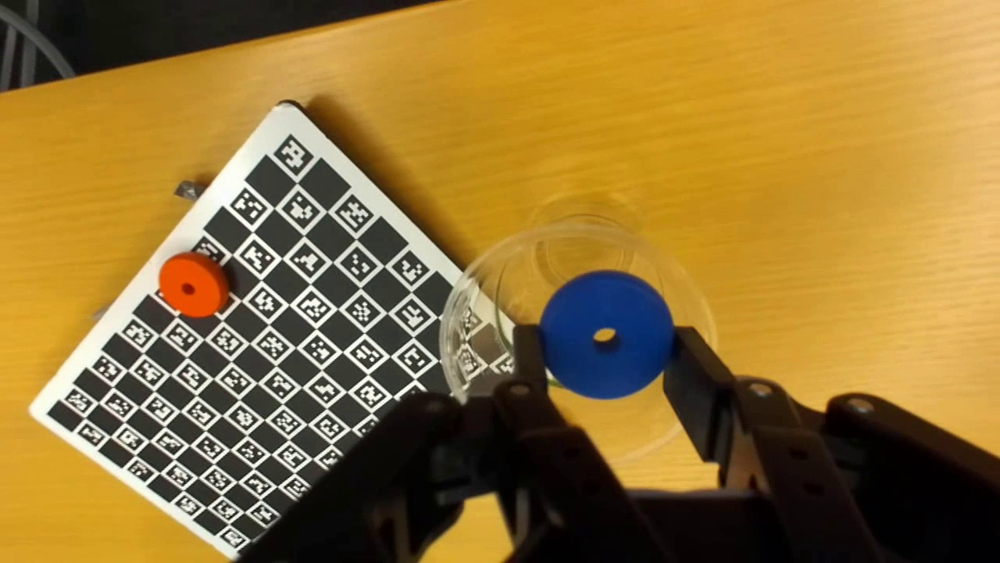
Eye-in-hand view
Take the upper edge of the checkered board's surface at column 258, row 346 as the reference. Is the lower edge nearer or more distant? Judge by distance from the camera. more distant
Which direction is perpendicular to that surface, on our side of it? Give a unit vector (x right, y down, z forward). x=-0.12, y=0.43, z=-0.90
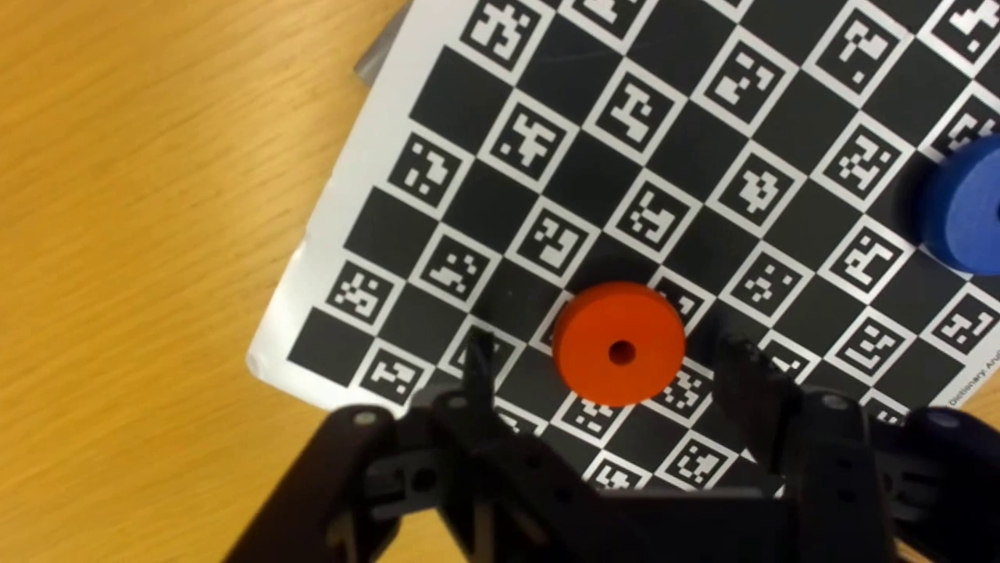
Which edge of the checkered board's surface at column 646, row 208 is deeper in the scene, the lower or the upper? lower
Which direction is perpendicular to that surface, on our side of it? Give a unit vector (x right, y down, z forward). x=0.00, y=0.34, z=-0.94
